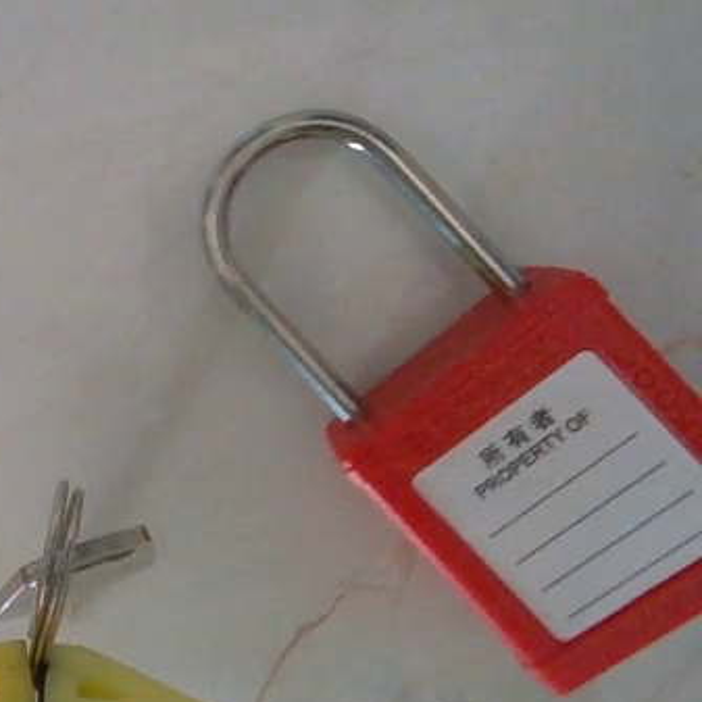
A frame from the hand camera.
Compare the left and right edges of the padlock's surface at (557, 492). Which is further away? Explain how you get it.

Normal (right, down, forward): [0.13, 0.14, -0.98]
Result: The right edge.

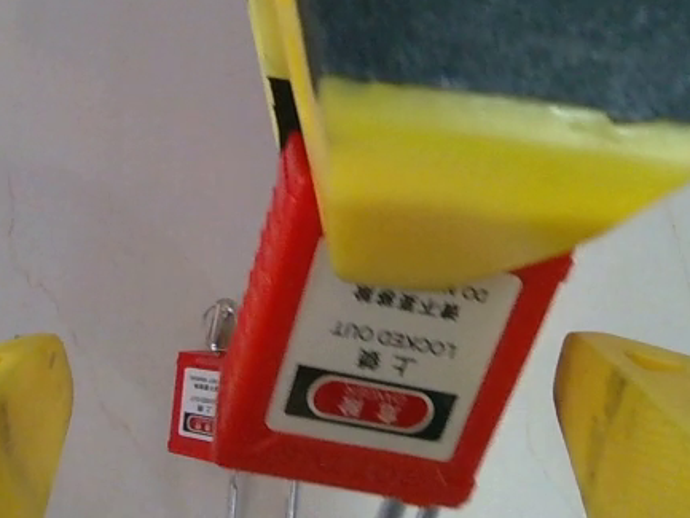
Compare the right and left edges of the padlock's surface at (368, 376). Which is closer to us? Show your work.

Normal (right, down, forward): [0.11, 0.47, -0.88]
Result: The left edge.

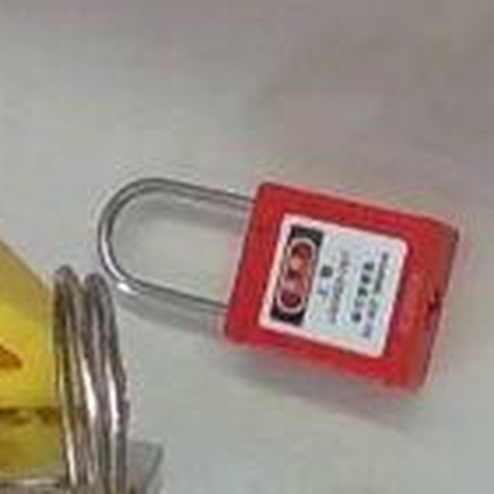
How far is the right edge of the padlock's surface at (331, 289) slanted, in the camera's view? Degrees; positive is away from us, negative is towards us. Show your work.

Normal (right, down, forward): [-0.32, -0.10, -0.94]
Result: -15

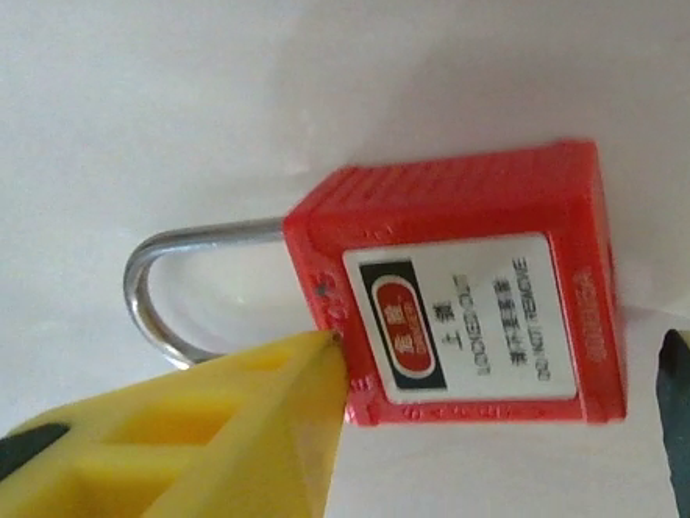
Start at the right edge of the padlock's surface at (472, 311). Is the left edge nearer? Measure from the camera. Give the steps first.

Normal (right, down, forward): [-0.33, 0.54, -0.78]
Result: No.

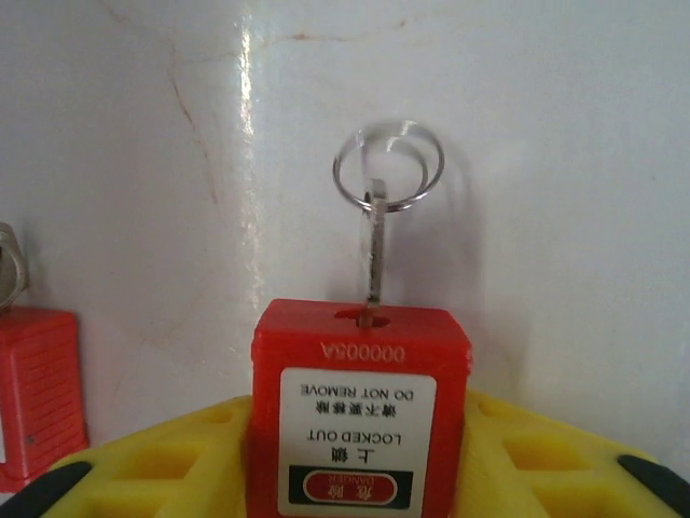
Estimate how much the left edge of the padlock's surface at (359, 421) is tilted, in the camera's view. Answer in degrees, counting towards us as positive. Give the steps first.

Normal (right, down, forward): [-0.03, 0.18, -0.98]
Result: 0

